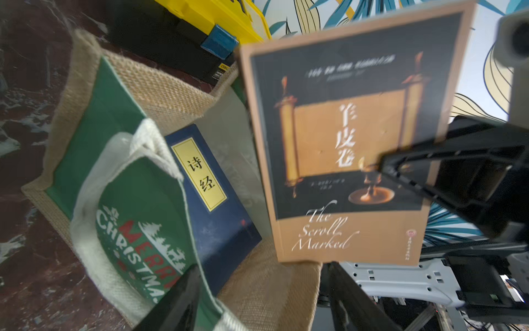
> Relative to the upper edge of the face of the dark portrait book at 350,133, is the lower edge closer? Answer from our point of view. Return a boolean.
false
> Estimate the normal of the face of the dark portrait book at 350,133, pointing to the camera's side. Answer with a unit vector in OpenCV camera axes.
[-0.05, 0.41, -0.91]
